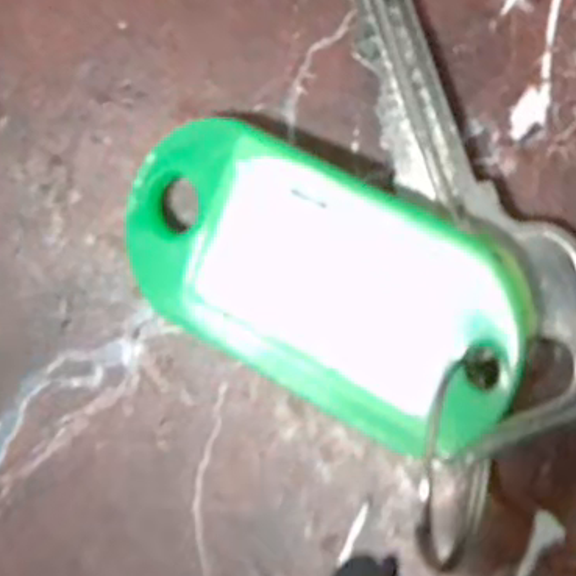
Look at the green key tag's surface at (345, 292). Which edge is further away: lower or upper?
Lower
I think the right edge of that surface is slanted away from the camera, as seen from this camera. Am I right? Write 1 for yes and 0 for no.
0
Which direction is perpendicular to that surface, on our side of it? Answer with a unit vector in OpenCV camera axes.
x=-0.45, y=0.13, z=-0.88
